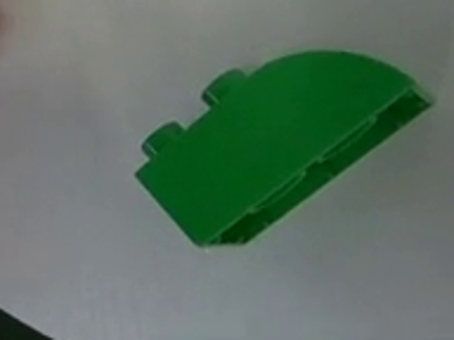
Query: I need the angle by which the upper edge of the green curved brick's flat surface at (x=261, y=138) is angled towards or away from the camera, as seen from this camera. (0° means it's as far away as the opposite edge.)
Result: Away by 4°.
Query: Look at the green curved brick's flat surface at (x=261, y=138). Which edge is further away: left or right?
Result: Left.
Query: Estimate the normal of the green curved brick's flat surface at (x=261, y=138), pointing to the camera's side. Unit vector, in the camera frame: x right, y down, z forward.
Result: (-0.24, -0.04, -0.97)
